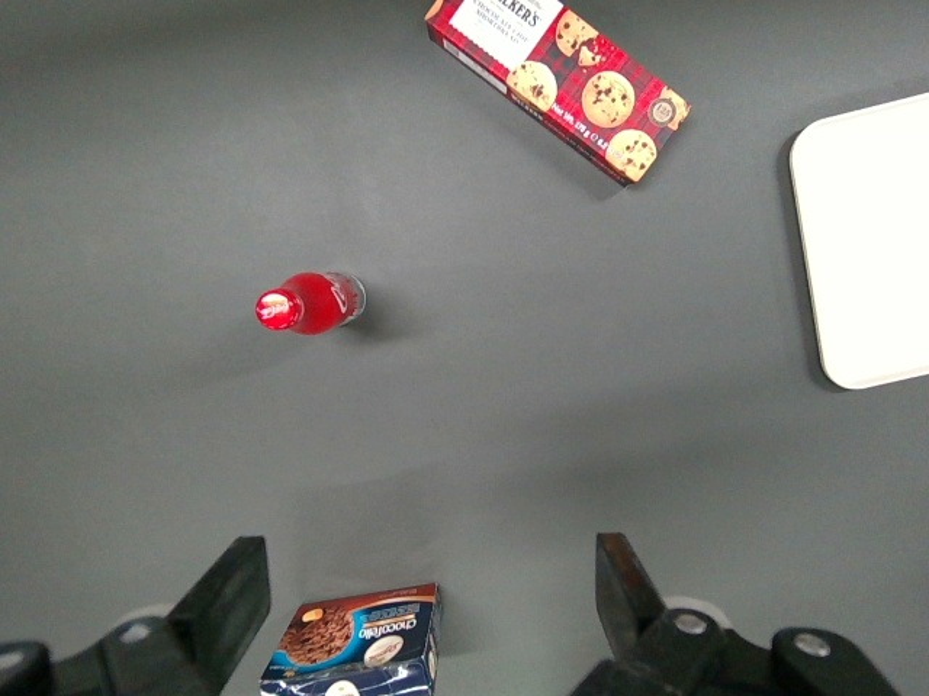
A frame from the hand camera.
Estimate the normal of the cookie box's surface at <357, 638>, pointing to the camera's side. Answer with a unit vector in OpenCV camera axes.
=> x=-0.16, y=-0.97, z=-0.16
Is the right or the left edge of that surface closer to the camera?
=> the right edge
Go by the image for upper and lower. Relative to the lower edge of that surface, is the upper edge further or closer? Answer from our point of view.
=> further
